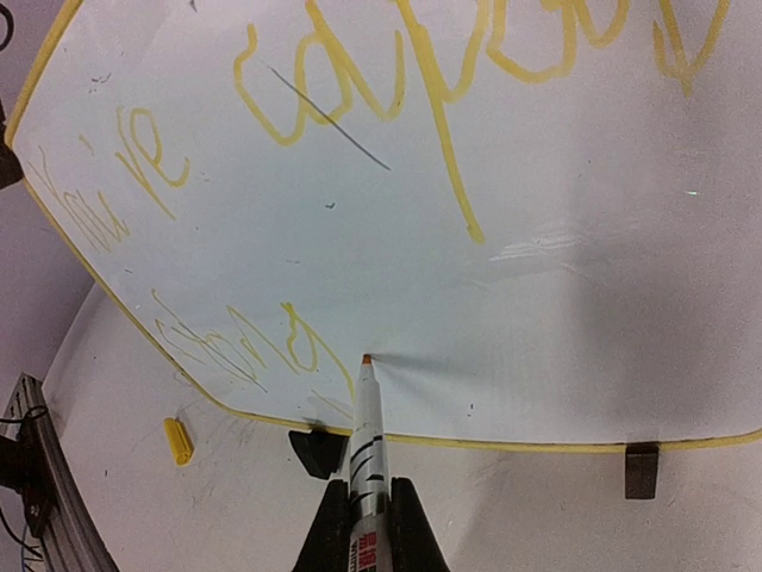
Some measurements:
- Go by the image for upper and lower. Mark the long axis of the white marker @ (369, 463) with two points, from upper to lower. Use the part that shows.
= (369, 355) and (368, 571)
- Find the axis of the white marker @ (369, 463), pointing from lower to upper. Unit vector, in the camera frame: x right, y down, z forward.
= x=-0.02, y=-0.44, z=0.90
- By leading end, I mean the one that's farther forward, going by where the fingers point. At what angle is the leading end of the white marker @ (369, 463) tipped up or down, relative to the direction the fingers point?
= 0 degrees.
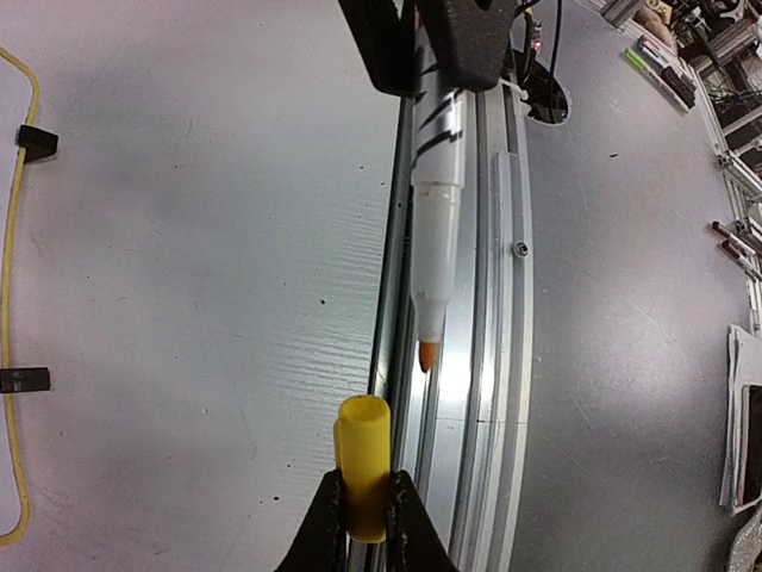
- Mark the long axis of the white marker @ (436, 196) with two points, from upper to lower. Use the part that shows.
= (435, 20) and (429, 371)
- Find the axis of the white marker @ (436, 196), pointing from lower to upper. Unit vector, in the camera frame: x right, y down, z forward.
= x=0.02, y=-0.98, z=-0.18
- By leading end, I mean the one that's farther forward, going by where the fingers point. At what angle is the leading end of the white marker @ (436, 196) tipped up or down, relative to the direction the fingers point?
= 74 degrees up.
